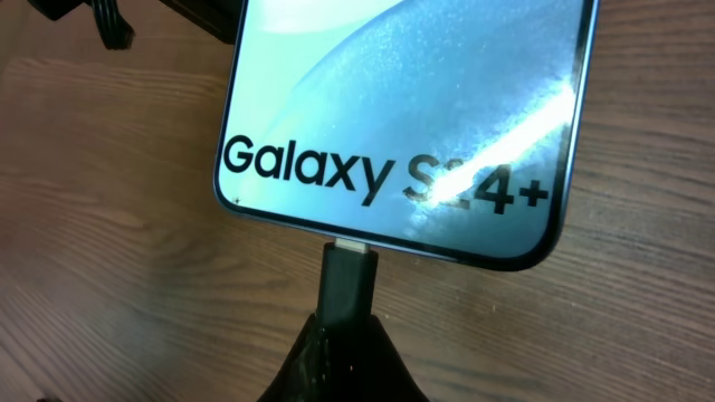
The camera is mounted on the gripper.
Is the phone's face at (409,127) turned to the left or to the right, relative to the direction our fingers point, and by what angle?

18° to the left

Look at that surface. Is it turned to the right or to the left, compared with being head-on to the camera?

to the left

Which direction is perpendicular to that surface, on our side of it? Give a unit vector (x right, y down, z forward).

x=-0.28, y=-0.05, z=-0.96

